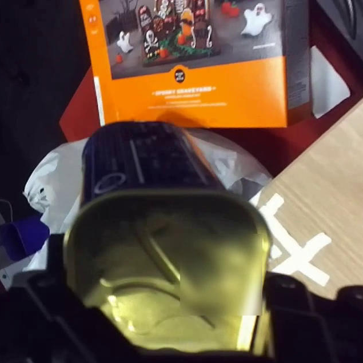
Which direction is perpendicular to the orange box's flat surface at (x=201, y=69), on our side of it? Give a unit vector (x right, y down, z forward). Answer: [-0.69, 0.25, -0.68]
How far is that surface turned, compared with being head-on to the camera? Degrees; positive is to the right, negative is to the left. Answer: -41
